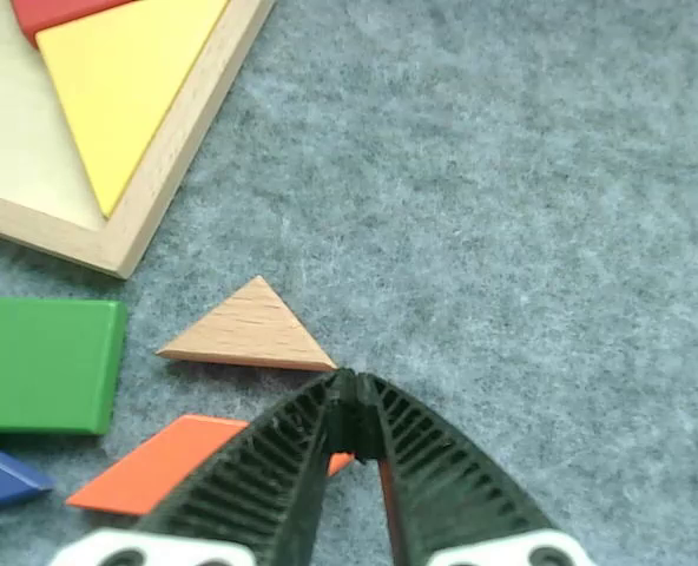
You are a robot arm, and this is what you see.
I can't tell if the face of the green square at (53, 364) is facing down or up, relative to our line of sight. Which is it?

Up.

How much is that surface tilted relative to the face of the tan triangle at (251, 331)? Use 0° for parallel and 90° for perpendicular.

1°.

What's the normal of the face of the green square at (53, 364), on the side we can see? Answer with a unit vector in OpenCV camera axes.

x=0.00, y=-0.31, z=-0.95

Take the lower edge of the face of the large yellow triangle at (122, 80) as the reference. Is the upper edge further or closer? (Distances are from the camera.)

Further.

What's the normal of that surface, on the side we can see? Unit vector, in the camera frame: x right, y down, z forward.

x=-0.02, y=-0.29, z=-0.96

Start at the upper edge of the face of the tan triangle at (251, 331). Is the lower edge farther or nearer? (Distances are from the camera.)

Nearer.

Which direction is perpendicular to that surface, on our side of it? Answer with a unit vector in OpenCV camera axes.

x=-0.01, y=-0.29, z=-0.96

